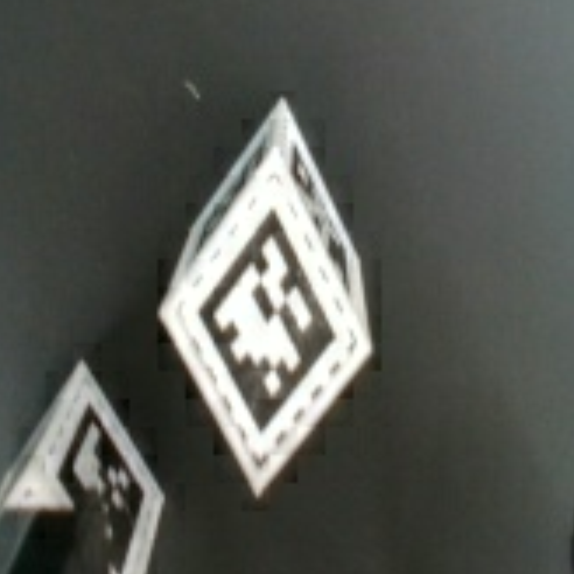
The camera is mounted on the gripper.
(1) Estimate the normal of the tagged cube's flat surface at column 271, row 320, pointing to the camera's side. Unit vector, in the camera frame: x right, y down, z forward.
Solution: [-0.03, 0.34, -0.94]
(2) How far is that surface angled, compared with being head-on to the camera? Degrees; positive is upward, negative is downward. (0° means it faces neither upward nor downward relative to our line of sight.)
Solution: -22
